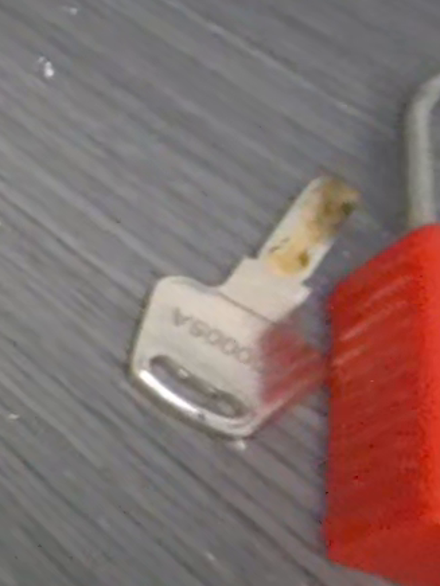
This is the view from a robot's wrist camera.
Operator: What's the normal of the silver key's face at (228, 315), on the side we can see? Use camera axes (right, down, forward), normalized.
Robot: [0.46, -0.50, -0.74]
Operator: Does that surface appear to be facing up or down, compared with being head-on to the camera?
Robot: up
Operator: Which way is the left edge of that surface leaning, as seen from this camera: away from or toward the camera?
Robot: toward
